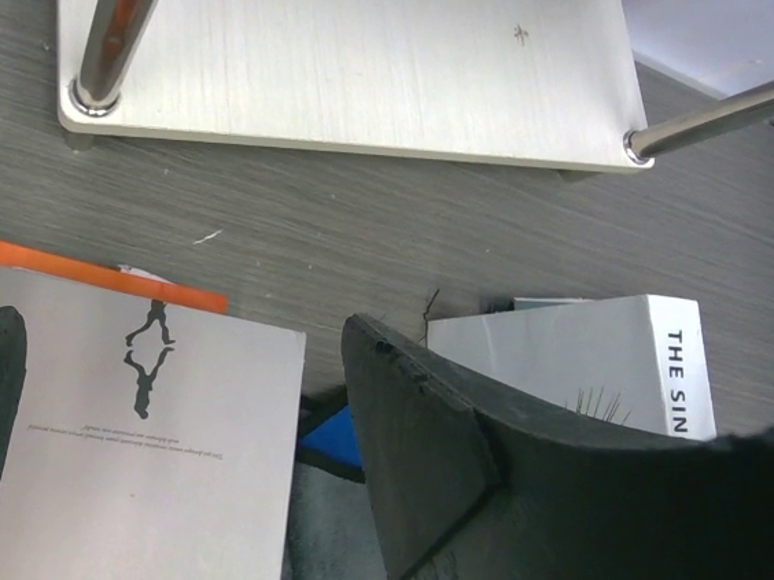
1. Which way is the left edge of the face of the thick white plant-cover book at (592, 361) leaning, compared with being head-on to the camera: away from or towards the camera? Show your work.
Normal (right, down, forward): (-0.79, 0.01, -0.62)
Result: away
